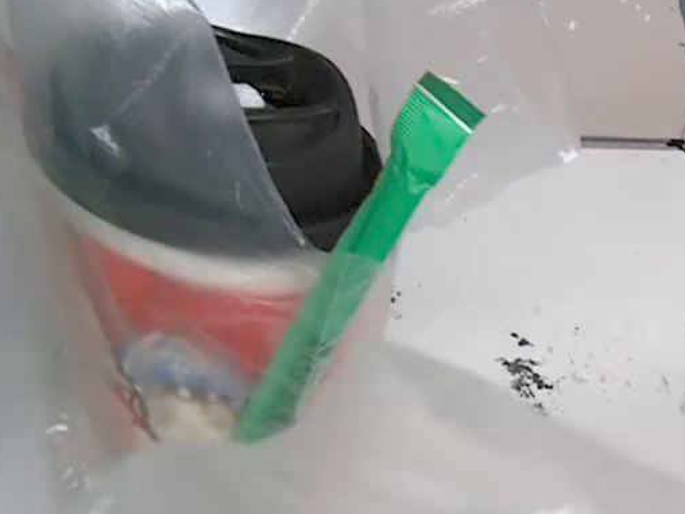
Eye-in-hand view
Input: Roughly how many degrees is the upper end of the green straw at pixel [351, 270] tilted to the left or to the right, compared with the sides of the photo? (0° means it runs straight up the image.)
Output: Right by 30 degrees.
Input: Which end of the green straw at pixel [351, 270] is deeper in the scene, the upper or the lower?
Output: Lower.
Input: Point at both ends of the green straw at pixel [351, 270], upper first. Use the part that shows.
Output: [457, 90] and [248, 446]
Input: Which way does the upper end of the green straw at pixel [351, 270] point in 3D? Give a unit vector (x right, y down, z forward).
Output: (0.43, -0.68, -0.60)
